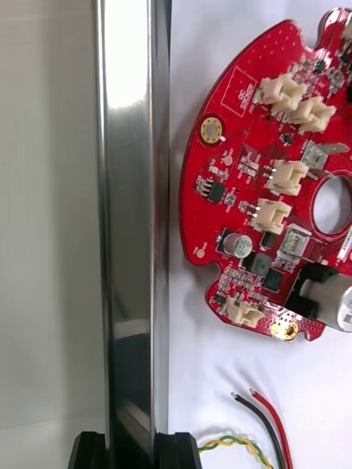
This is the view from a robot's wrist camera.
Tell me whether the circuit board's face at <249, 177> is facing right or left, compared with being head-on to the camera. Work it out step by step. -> Normal (right, down, forward): [0.32, 0.13, -0.94]
Result: Right
